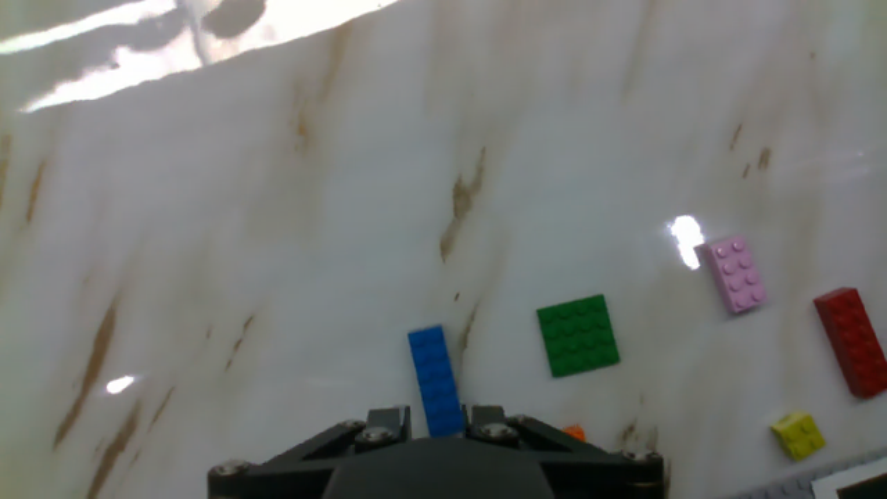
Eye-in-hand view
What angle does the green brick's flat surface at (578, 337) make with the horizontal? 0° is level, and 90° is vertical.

1 deg

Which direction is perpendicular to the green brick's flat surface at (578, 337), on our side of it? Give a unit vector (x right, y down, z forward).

[0.01, -0.03, -1.00]

